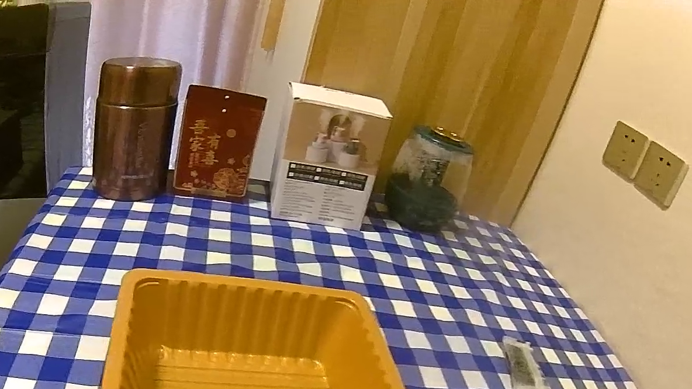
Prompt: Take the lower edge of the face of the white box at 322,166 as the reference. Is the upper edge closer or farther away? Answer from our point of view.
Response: closer

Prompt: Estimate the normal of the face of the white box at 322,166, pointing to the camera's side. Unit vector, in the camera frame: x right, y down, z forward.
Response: [0.15, 0.40, -0.90]

